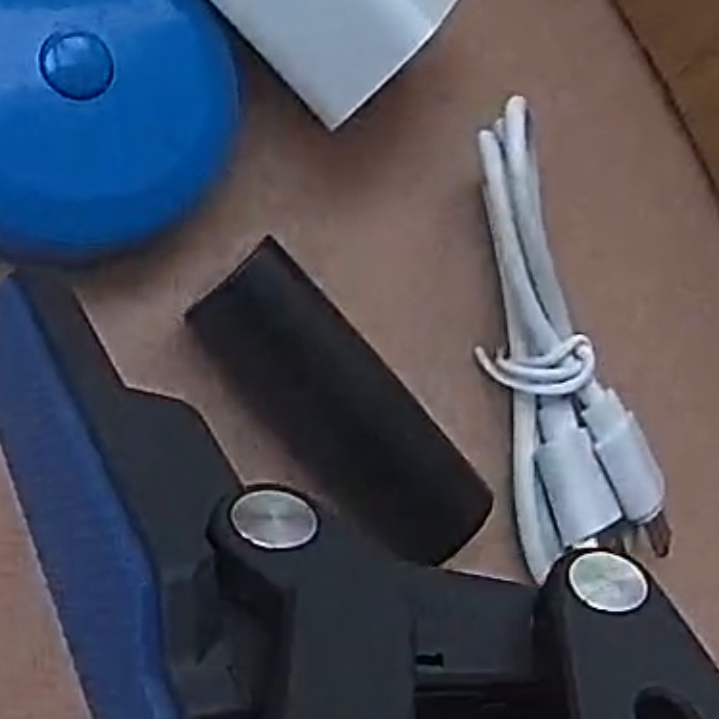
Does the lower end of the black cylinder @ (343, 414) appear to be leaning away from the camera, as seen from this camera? Yes.
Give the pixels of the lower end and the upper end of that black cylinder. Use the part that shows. (461, 551) and (221, 277)
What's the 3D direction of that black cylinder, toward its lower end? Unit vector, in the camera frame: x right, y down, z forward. x=0.67, y=0.72, z=0.17
